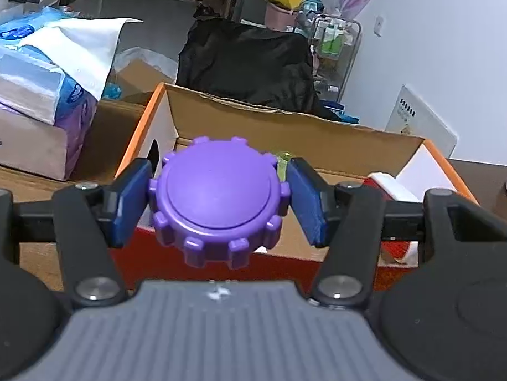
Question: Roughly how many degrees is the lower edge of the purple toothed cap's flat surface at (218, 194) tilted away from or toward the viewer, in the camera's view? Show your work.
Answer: Normal (right, down, forward): x=0.10, y=-0.52, z=-0.85
Result: toward the viewer by 31 degrees

